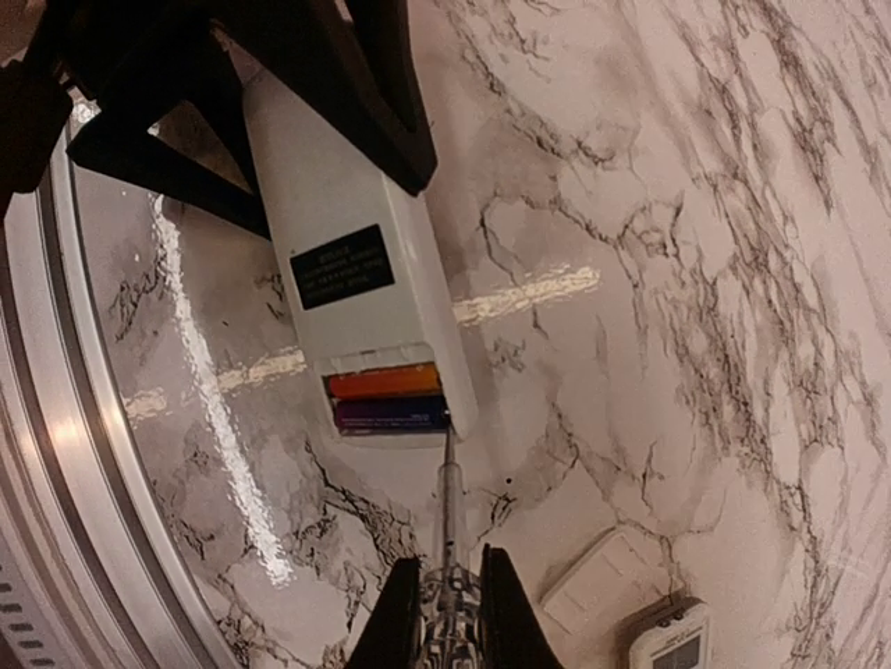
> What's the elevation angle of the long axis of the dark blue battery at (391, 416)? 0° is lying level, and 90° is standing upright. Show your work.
Ends: left (334, 418); right (448, 413)
Axis, right to left (right, down, forward): (-0.86, 0.13, 0.49)
Up: (0.21, 0.01, -0.98)
Result: 41°
